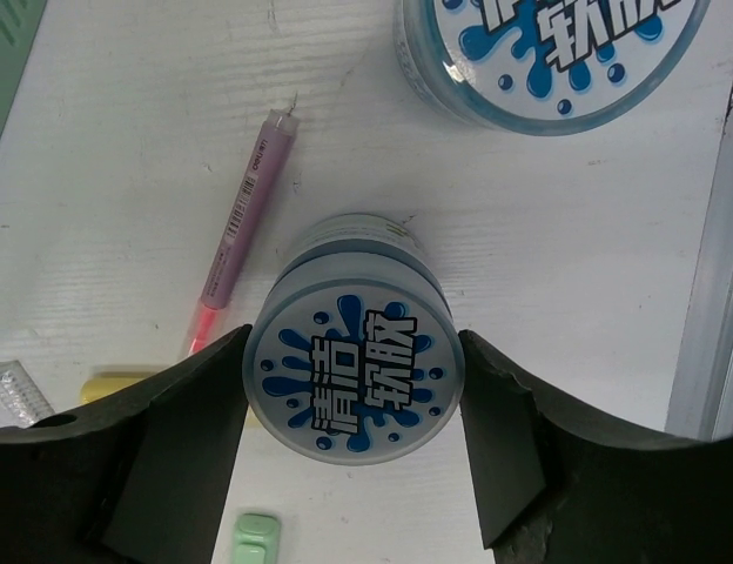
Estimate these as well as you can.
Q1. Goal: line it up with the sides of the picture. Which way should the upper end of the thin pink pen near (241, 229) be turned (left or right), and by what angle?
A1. turn it left by 21°

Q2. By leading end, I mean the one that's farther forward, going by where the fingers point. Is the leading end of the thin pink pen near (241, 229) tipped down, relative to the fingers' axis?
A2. no

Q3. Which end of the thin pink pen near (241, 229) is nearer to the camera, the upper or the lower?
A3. upper

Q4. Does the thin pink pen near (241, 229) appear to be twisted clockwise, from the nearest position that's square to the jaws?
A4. yes

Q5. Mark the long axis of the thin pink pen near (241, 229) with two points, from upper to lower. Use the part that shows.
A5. (291, 101) and (193, 356)

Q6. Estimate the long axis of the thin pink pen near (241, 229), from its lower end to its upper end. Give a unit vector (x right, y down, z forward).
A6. [0.43, -0.84, -0.34]

